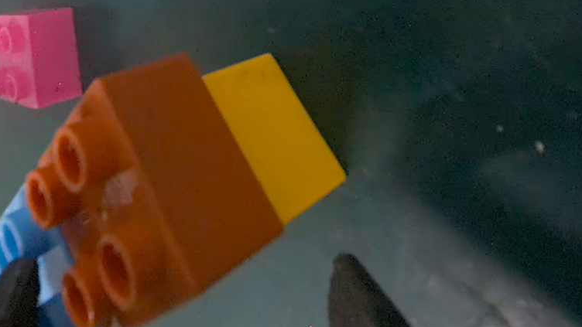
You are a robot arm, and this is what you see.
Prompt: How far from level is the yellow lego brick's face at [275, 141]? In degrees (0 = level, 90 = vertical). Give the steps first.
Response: Normal (right, down, forward): (0.63, -0.39, -0.68)
Up: (-0.58, 0.31, -0.75)
Result: 88 degrees

